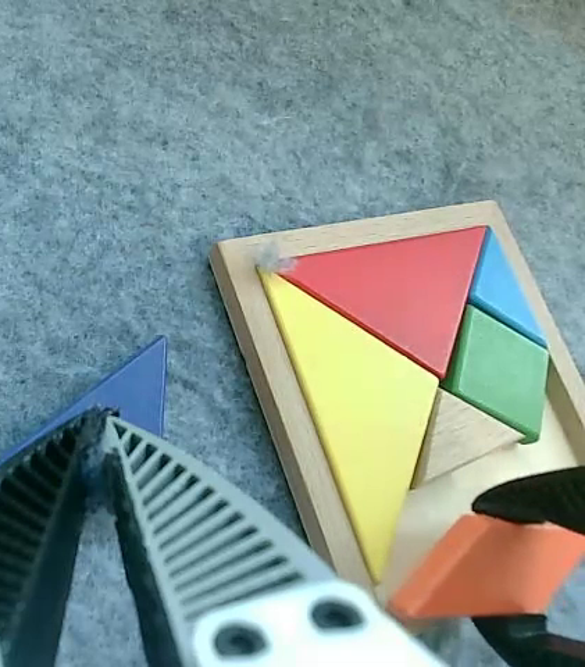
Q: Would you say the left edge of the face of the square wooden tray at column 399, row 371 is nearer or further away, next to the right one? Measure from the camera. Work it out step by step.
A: Normal (right, down, forward): (0.46, -0.32, -0.83)
Result: Nearer
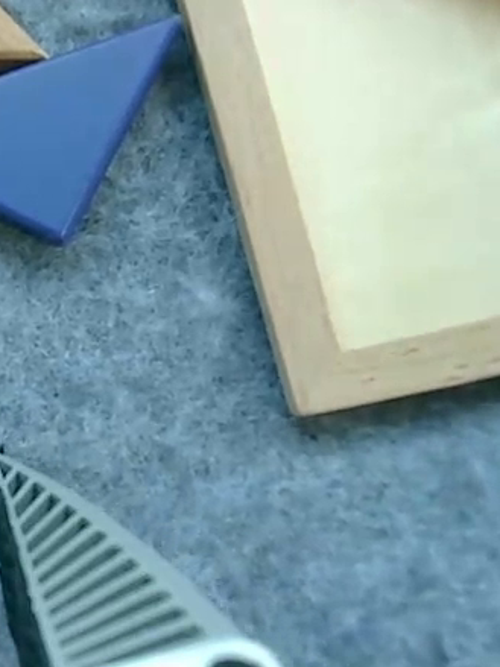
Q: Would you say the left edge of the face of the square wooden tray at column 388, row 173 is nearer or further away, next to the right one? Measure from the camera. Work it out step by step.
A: Normal (right, down, forward): (0.23, -0.10, -0.97)
Result: Nearer
